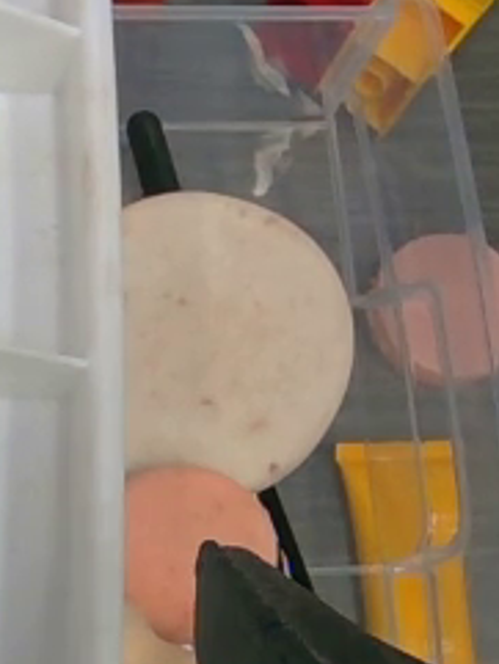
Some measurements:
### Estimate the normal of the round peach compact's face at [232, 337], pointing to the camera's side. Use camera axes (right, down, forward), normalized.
(0.10, -0.24, -0.97)

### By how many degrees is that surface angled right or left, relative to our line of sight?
5° right

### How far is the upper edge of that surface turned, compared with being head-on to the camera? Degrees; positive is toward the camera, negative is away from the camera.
-14

